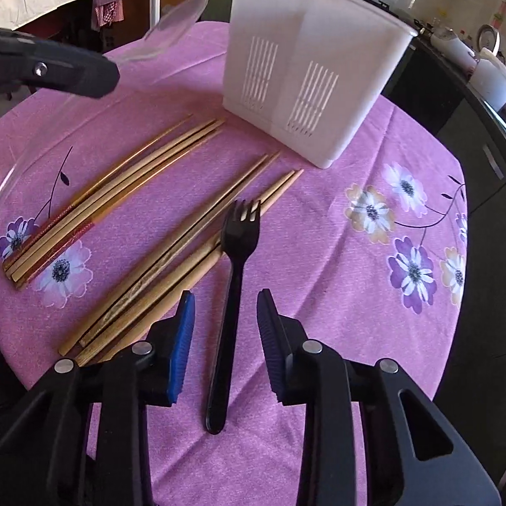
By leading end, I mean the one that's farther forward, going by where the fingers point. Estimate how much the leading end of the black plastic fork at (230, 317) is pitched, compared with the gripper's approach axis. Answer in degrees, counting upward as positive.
52
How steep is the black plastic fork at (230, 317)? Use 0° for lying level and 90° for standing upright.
4°
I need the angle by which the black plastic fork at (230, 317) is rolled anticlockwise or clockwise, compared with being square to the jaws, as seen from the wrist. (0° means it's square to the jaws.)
10° clockwise
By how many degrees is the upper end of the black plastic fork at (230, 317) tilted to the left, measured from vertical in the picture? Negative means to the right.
-8
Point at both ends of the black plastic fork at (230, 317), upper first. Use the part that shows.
(246, 198) and (212, 434)
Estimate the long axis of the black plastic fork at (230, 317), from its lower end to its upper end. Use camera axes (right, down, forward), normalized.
x=0.10, y=-0.93, z=0.34
